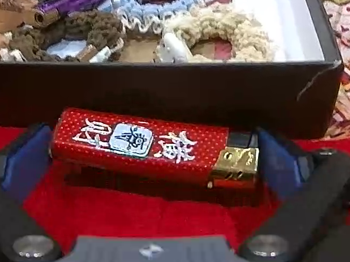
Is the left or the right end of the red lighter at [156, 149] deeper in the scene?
Left
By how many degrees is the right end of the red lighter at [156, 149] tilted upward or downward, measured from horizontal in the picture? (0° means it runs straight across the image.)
Down by 10°
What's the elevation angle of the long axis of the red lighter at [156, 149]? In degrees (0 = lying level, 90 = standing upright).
5°
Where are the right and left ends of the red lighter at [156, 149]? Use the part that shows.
[258, 164] and [54, 128]
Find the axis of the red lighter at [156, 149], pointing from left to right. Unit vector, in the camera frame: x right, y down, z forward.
[0.98, 0.16, -0.14]
